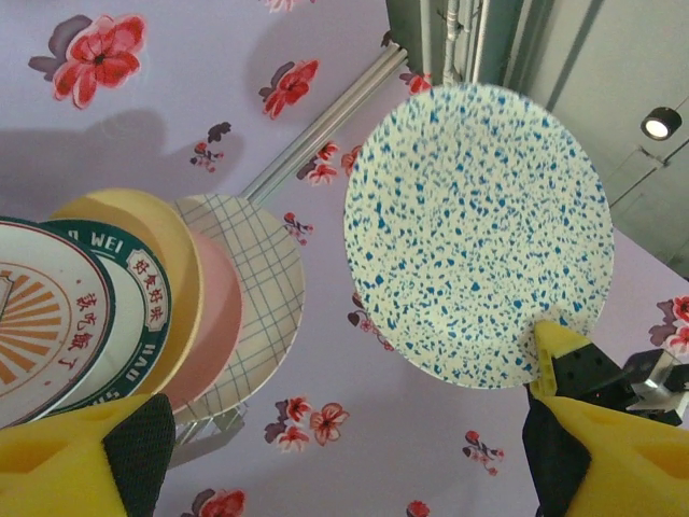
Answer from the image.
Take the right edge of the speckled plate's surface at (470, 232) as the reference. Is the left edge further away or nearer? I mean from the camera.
nearer

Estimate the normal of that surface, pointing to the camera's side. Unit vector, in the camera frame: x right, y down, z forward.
x=0.29, y=-0.03, z=-0.96

